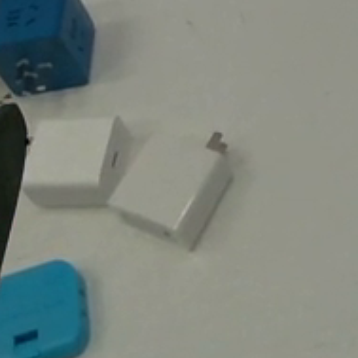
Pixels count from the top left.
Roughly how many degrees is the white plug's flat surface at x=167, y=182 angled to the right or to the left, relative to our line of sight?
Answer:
Left by 19°
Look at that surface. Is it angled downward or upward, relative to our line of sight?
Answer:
Up
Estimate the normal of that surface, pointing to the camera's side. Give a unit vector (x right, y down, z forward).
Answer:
x=-0.28, y=-0.48, z=-0.83
